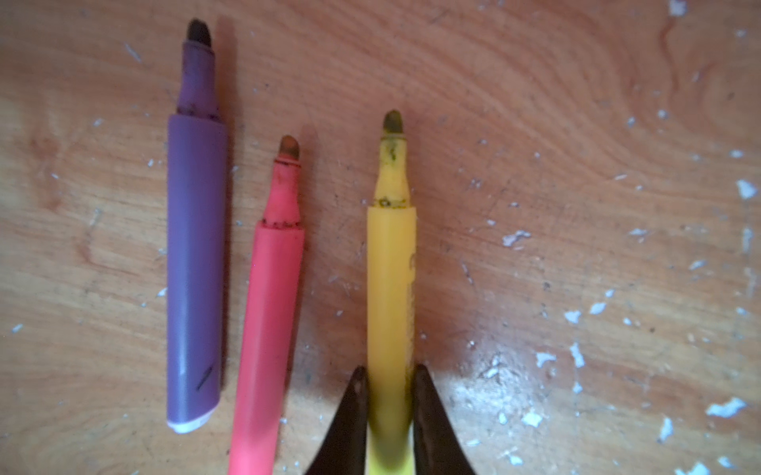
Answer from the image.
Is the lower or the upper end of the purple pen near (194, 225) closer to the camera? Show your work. Ends: lower (191, 431); upper (197, 19)
Axis, upper to lower (right, down, forward): x=-0.11, y=0.98, z=0.17
Result: upper
